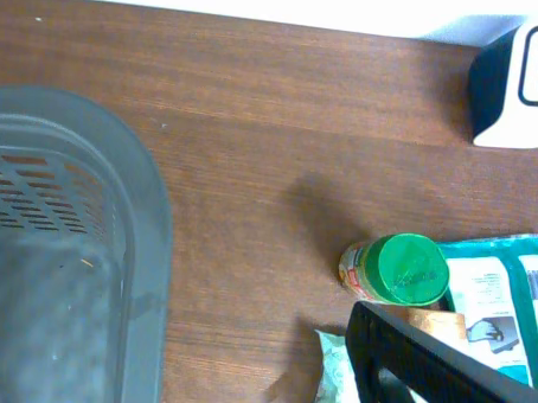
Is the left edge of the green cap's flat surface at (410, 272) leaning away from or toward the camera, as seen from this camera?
toward
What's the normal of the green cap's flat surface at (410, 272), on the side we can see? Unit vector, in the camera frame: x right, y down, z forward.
[0.24, -0.21, -0.95]
